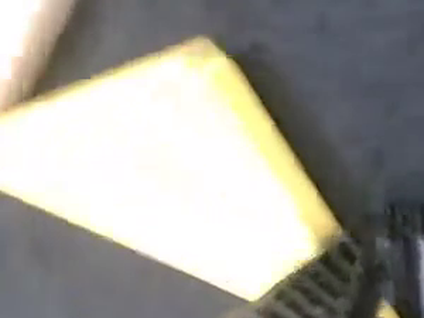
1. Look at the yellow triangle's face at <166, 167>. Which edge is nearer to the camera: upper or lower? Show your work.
Normal (right, down, forward): x=-0.49, y=0.63, z=-0.60
Result: Upper
